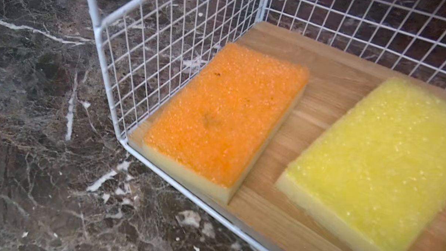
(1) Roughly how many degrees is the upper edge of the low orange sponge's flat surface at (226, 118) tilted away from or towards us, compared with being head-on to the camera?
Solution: away by 49°
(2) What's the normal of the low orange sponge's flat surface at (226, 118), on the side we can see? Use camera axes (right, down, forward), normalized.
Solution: (0.14, -0.73, -0.67)
